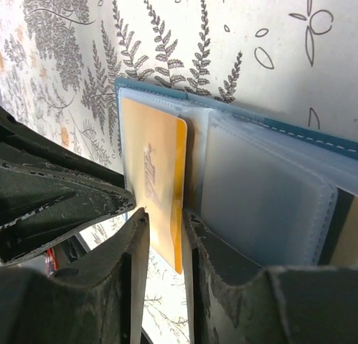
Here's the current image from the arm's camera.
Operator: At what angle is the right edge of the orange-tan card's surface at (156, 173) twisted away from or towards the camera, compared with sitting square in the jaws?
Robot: 54° towards the camera
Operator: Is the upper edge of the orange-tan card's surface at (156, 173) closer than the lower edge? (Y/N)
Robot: Y
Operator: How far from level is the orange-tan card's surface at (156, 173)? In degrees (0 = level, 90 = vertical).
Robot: 2°
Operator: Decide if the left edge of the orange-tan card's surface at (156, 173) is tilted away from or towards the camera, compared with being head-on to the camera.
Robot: Away from the camera
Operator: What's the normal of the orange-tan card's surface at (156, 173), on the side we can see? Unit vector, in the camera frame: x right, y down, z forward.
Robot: (-0.79, 0.25, -0.57)
